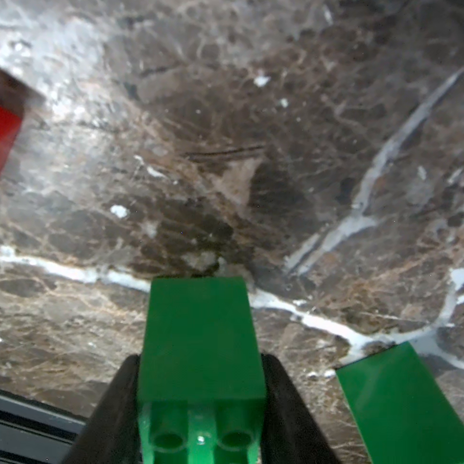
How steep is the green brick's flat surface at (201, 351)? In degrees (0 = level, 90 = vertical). 88°.
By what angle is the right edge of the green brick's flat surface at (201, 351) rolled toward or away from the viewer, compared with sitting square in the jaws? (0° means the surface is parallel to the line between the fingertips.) 1° away from the viewer.
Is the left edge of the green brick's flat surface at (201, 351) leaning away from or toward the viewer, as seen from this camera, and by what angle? 1° toward the viewer.
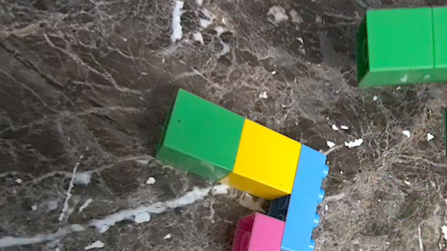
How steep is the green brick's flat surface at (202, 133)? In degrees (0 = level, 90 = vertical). 1°.
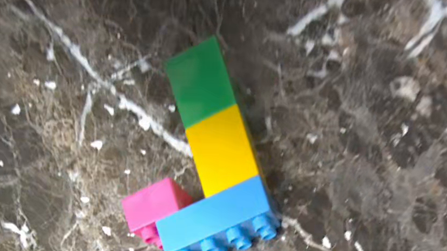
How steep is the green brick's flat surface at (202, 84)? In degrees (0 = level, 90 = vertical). 1°.
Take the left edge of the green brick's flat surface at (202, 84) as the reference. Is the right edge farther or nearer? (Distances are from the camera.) Nearer.
